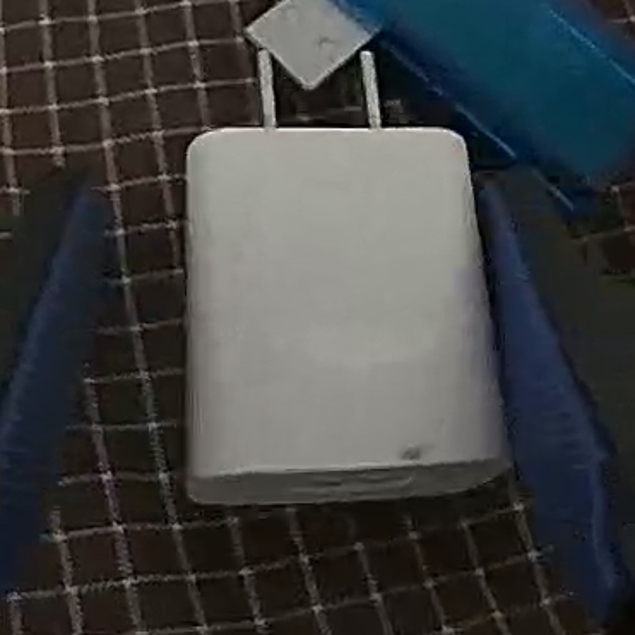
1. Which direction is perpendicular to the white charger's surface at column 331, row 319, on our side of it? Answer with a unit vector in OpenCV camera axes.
x=0.06, y=-0.27, z=-0.96
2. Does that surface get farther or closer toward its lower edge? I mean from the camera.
Closer.
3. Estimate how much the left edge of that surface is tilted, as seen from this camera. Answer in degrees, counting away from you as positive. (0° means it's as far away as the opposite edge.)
-4
